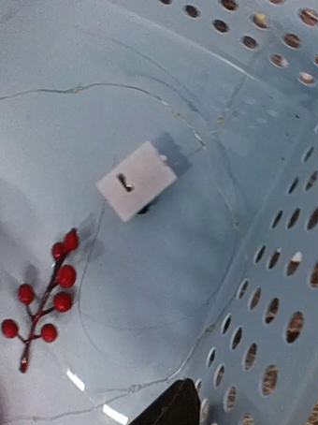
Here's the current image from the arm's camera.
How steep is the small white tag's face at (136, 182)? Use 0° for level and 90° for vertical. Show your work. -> Normal (right, down, forward): [-0.09, -0.03, -1.00]
Up: [-0.05, -0.06, -1.00]
Result: 3°
